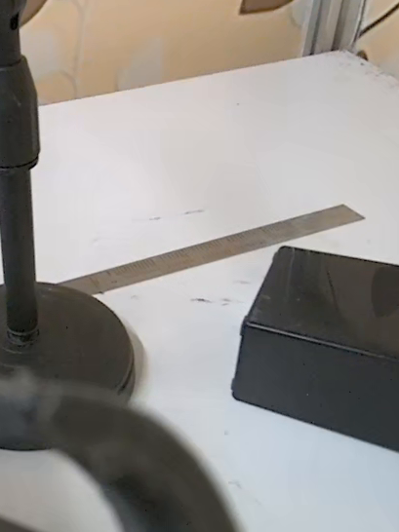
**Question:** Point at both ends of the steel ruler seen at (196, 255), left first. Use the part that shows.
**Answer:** (58, 294) and (361, 209)

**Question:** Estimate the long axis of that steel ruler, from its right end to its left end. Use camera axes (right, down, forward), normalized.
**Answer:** (-0.84, 0.23, -0.49)

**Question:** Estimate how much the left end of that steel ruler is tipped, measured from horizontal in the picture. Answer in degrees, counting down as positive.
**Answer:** 16

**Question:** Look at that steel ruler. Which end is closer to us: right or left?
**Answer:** left

